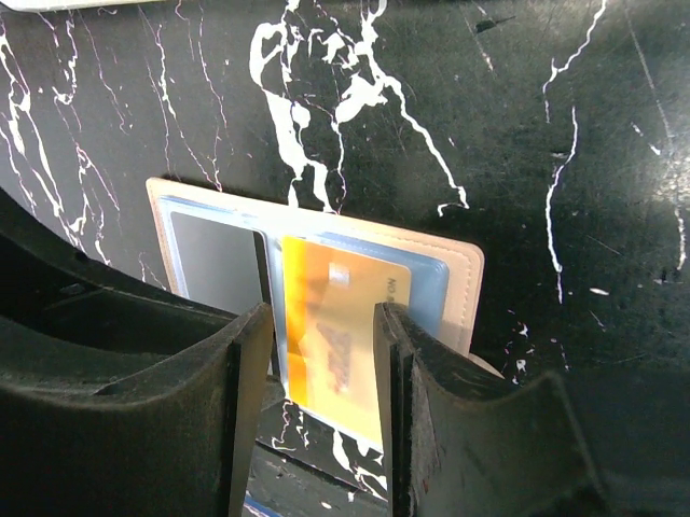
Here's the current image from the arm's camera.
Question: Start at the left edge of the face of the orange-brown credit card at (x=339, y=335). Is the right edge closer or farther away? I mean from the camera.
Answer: closer

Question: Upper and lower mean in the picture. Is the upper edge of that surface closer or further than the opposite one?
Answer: closer

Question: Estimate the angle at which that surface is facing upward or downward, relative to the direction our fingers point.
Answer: upward by 24 deg

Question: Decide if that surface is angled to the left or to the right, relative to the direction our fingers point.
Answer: to the left

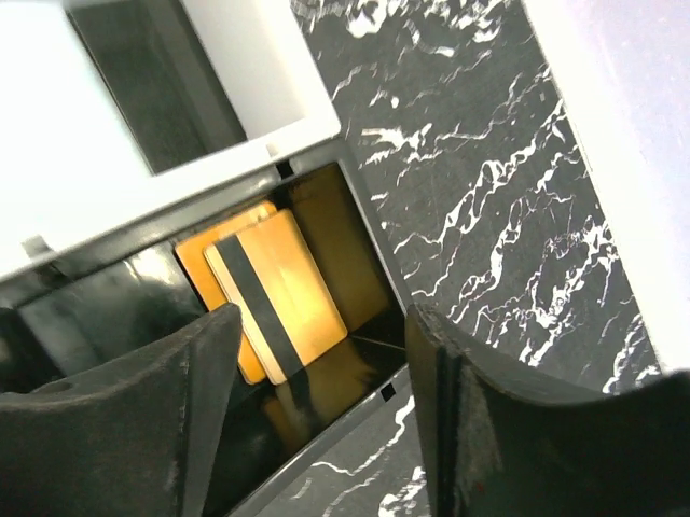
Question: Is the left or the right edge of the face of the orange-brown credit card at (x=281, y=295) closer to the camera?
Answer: the left edge

